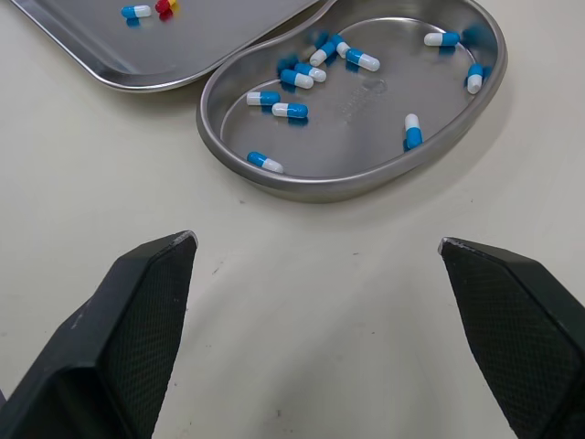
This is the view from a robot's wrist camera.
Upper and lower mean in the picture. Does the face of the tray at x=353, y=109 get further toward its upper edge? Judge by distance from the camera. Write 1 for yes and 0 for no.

1

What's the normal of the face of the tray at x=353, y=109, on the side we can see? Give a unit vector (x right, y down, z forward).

x=-0.07, y=-0.48, z=-0.88

